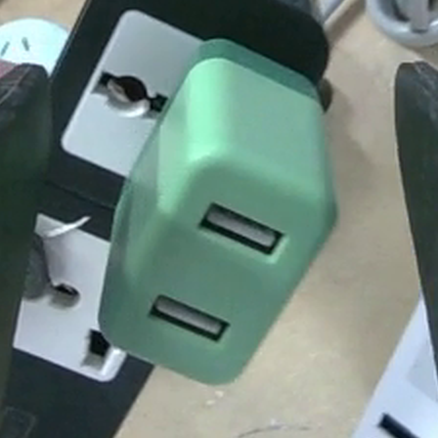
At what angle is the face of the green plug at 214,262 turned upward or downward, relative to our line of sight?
35 deg down
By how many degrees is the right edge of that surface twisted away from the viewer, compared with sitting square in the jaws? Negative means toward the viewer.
-1
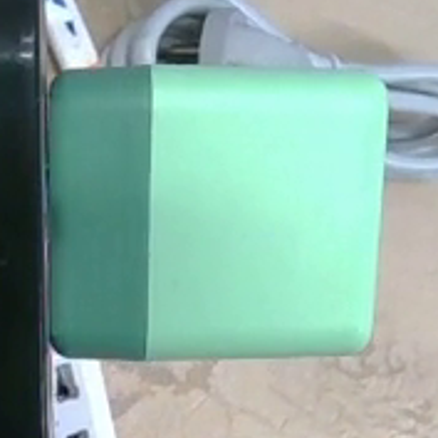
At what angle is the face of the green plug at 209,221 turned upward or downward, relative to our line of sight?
4 deg down
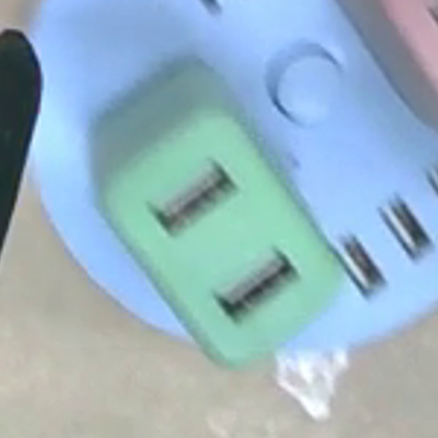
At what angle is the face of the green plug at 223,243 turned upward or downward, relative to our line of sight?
17 deg down
